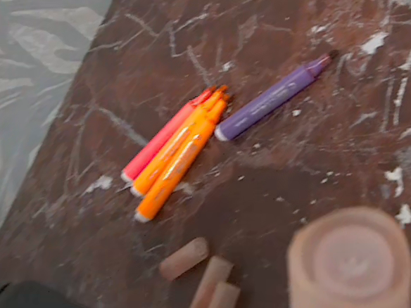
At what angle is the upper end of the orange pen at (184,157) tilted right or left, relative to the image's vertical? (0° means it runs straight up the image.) Right by 35 degrees
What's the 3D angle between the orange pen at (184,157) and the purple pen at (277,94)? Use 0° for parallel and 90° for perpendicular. 30 degrees
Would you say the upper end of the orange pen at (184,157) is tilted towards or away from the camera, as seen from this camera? Towards
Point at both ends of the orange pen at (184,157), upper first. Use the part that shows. (224,99) and (139,221)
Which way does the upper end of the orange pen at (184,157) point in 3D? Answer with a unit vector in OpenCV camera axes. [0.57, -0.79, -0.22]
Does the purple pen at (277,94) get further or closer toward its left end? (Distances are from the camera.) Further
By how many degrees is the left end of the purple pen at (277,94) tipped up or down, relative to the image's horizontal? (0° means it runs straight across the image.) Down by 36 degrees
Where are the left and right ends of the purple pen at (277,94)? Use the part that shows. (216,138) and (334,53)
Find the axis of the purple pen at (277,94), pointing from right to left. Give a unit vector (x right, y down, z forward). [-0.68, 0.45, 0.59]
